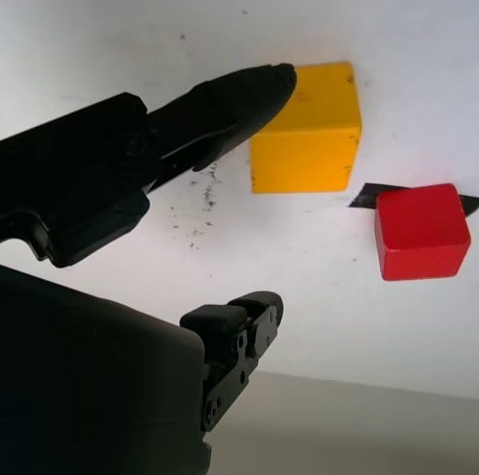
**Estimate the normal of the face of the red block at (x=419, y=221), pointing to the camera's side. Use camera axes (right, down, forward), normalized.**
[-0.25, -0.50, -0.83]

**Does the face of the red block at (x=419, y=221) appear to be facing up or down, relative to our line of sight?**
Up.

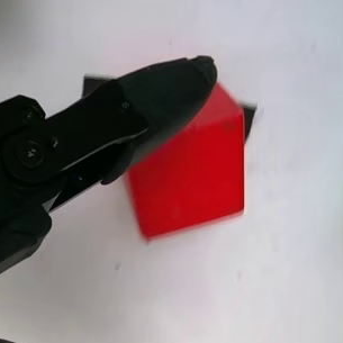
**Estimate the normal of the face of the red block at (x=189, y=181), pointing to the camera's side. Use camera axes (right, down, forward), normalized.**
[0.30, 0.50, -0.81]

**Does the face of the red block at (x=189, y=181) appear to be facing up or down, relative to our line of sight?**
Down.

